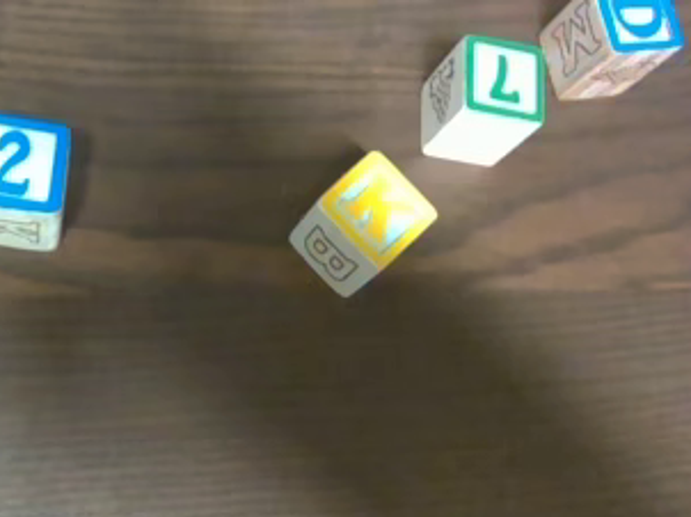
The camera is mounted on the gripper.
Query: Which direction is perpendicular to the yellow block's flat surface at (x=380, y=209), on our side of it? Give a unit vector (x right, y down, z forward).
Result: (0.35, -0.33, -0.87)
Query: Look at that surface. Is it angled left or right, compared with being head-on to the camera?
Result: Right
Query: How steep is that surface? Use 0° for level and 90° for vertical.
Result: 3°
